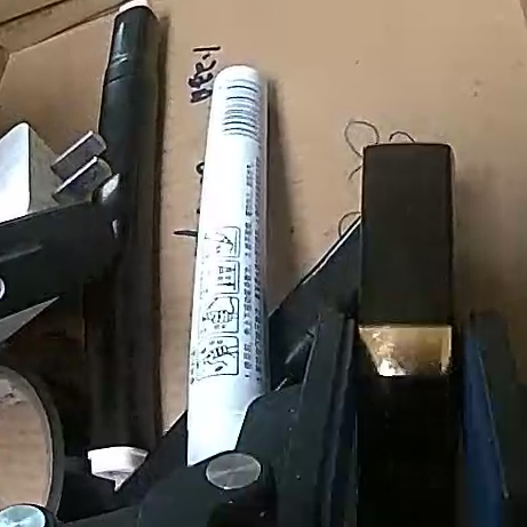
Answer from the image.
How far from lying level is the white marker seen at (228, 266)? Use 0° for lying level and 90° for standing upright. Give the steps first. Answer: Ends: upper (239, 66); lower (227, 465)
Axis, lower to upper (right, down, forward): [0.00, -0.78, 0.63]
Up: [-0.41, -0.41, -0.82]
Result: 11°
